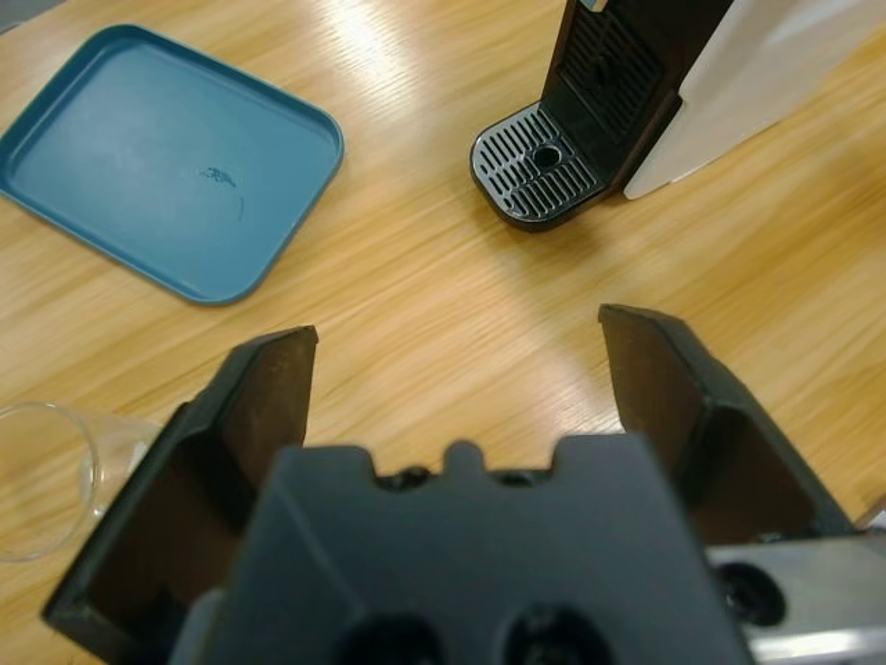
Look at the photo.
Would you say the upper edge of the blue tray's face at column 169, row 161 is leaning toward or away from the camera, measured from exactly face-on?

Away.

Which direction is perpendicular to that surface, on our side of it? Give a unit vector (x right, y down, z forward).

x=0.02, y=-0.26, z=-0.97

